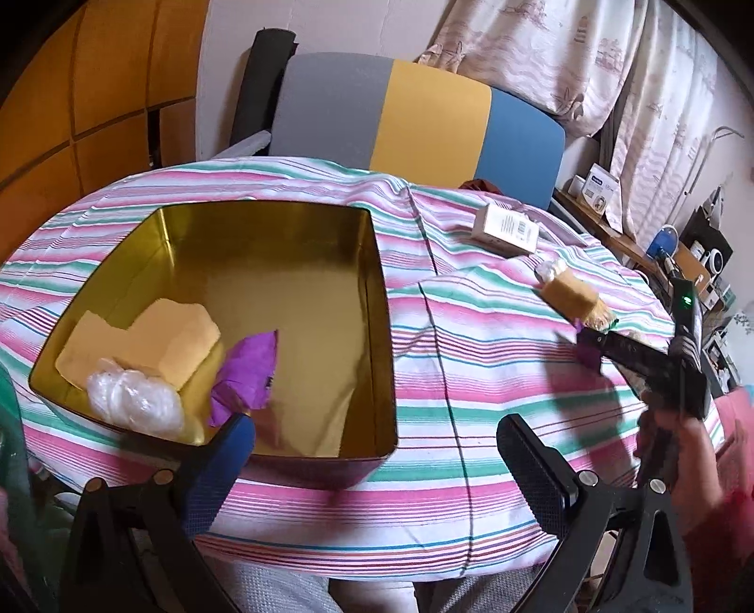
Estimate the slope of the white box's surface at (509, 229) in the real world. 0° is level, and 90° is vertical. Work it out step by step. Normal (right, down, forward): [0.06, 0.05, -1.00]
Up: [0.18, -0.71, -0.68]
Result: 50°
